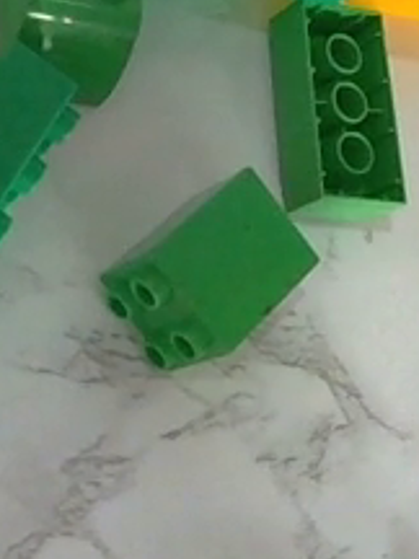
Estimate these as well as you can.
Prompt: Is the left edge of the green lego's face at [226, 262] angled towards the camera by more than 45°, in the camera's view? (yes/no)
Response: no

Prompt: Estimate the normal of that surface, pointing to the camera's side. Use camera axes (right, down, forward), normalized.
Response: [0.47, -0.21, -0.86]

